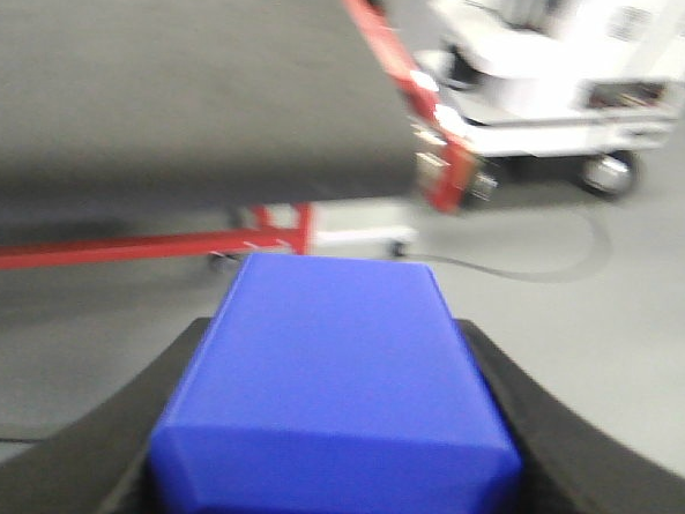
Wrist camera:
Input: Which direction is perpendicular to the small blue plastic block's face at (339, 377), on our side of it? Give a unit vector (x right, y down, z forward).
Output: x=0.10, y=-0.90, z=-0.43
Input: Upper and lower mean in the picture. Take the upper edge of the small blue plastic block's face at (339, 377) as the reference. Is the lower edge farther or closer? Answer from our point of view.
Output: closer
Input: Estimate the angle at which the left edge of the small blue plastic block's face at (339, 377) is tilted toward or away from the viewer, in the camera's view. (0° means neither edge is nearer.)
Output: 9° toward the viewer
